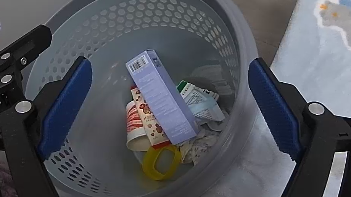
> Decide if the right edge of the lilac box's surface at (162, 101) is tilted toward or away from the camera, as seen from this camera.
toward
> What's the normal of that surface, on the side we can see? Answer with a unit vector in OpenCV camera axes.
x=-0.31, y=0.25, z=-0.92
